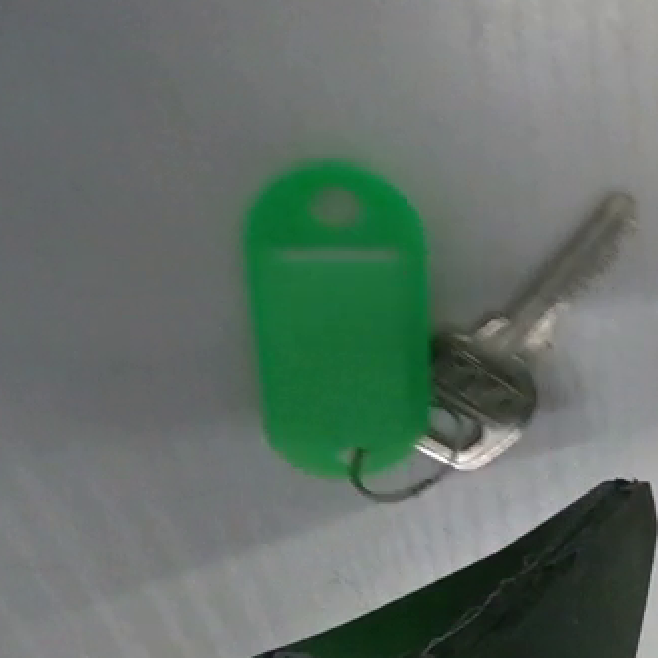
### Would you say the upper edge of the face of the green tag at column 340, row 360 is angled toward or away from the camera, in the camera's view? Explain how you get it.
Normal (right, down, forward): (0.09, 0.41, -0.91)
Result: toward the camera

